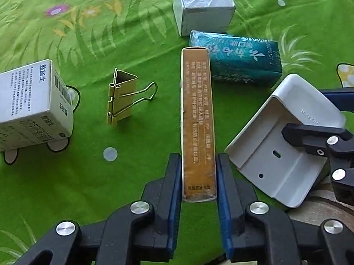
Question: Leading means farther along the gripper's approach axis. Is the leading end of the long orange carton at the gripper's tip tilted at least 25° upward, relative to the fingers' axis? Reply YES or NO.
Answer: YES

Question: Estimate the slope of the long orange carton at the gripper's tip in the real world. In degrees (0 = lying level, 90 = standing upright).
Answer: 2°

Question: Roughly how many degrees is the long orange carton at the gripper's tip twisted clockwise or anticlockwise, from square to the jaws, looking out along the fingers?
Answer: Anticlockwise by 1°

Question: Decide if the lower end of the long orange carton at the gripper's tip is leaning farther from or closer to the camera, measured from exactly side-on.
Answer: Closer to the camera

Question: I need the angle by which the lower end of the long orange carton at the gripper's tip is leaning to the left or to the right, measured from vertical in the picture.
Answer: To the right by 1°

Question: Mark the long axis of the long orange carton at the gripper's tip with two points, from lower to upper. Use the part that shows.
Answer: [199, 202] and [195, 46]

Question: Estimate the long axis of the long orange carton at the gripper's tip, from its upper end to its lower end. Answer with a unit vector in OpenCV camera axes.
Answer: [-0.01, 0.95, -0.30]

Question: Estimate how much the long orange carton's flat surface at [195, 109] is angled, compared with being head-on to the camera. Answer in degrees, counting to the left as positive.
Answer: 1

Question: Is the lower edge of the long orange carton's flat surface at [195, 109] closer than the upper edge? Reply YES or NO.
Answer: YES

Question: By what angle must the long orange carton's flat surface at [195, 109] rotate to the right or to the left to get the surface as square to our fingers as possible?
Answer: Turn it to the right by 1°

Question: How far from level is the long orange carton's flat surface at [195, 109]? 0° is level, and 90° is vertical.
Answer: 8°

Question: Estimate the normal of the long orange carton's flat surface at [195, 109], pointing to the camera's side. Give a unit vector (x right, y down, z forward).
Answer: [-0.08, -0.29, -0.95]

